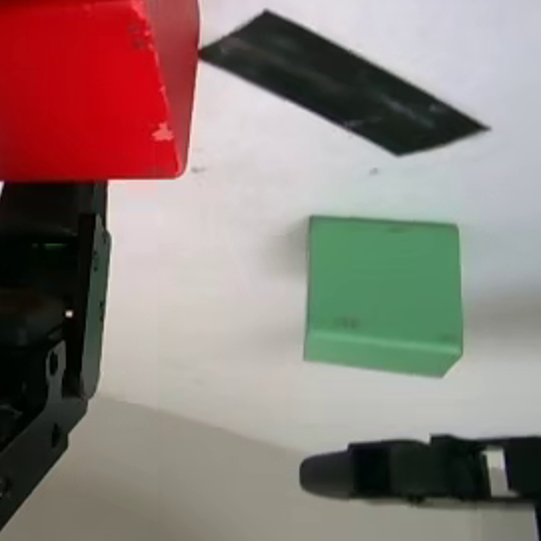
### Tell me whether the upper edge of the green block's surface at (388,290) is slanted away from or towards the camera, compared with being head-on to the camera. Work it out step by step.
Normal (right, down, forward): (0.03, -0.31, -0.95)
Result: away

